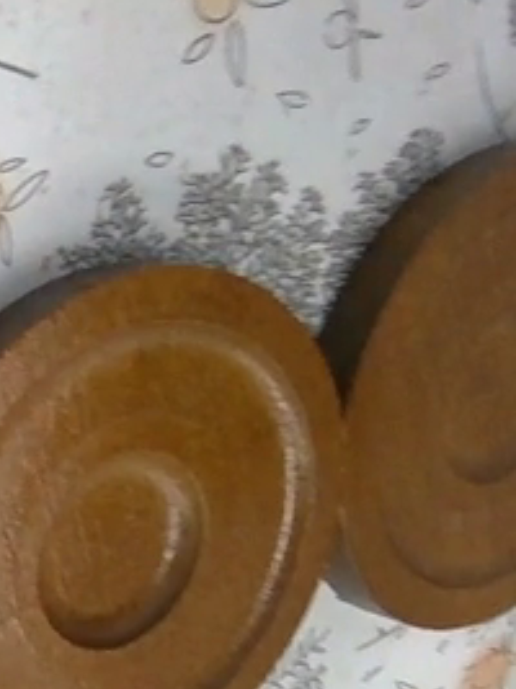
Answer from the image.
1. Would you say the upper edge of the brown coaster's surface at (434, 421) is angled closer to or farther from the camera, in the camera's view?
Closer to the camera.
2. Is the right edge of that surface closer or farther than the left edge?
Farther.
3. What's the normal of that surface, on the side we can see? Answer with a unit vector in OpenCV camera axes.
(0.75, 0.14, -0.65)
